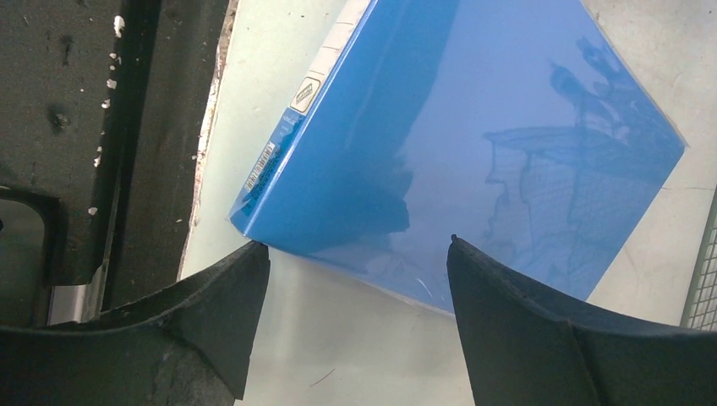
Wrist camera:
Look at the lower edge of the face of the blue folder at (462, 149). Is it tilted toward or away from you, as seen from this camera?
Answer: Away.
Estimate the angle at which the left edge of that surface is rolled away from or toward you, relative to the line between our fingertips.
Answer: Toward by 23°.
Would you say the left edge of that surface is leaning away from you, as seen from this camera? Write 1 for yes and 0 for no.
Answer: 0
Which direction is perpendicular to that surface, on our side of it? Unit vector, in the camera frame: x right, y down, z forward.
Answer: (0.38, 0.27, -0.88)
